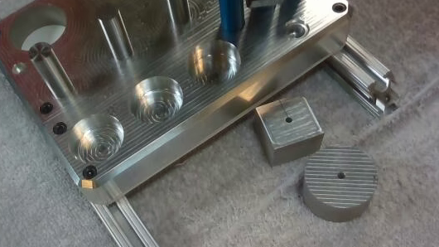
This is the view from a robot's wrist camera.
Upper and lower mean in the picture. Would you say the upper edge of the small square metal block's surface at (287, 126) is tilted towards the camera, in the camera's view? no
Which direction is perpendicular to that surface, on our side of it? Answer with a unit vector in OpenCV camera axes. [-0.07, -0.53, -0.85]
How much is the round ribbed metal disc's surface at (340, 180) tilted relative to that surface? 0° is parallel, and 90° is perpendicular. 2 deg
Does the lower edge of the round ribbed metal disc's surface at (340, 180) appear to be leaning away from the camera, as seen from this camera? no
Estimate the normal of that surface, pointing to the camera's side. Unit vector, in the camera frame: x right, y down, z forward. [-0.09, -0.51, -0.86]
